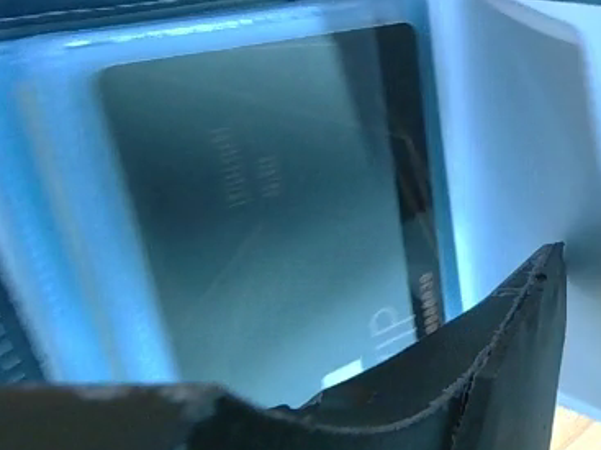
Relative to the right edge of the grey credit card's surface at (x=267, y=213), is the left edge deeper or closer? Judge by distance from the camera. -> closer
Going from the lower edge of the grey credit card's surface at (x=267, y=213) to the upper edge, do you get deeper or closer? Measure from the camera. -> closer
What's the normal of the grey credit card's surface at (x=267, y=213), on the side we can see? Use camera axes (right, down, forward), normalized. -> [0.43, 0.34, -0.83]
